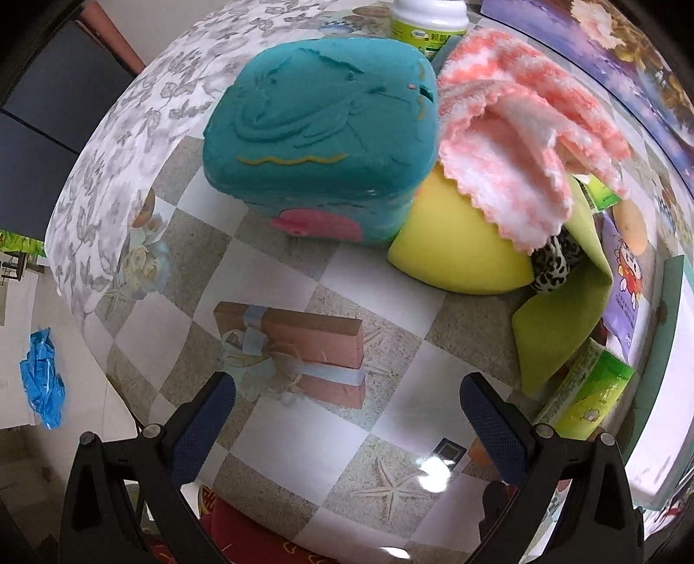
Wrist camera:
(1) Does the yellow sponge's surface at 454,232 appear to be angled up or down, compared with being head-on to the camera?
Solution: Up
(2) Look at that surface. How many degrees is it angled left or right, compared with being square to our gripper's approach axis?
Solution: 11° left
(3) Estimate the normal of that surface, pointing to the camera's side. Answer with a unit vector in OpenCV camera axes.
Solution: (-0.16, -0.13, -0.98)
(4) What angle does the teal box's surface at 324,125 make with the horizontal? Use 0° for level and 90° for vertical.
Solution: 7°
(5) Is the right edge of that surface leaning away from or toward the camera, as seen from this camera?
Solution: Toward the camera
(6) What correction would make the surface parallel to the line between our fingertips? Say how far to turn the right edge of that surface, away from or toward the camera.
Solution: Turn it 5° away from the camera
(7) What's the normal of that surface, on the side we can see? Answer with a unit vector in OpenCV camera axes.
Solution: (-0.07, -0.03, -1.00)
